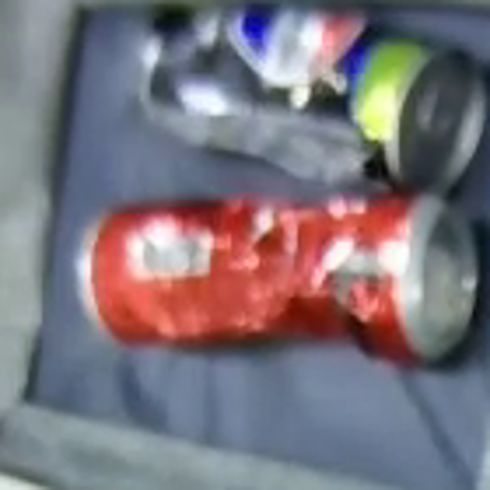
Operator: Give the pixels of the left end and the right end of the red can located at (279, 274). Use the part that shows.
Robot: (81, 270) and (477, 284)
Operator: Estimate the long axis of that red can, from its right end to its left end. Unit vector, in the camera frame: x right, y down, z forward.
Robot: x=-0.84, y=-0.02, z=0.55
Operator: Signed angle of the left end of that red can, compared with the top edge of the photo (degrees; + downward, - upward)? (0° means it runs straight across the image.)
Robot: -2
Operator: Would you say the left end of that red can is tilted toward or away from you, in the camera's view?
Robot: Away
